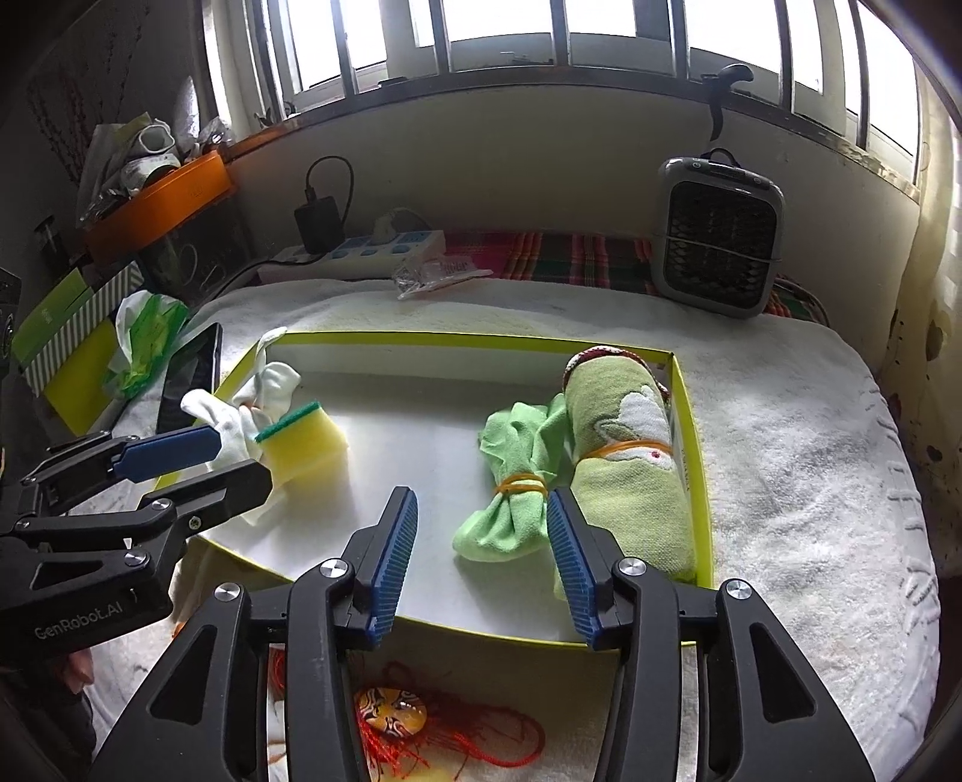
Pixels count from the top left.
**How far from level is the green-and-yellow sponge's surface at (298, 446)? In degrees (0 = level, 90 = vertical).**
54°

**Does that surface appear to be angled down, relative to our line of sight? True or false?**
true

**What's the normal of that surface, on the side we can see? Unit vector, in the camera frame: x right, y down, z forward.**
(0.27, 0.09, -0.96)

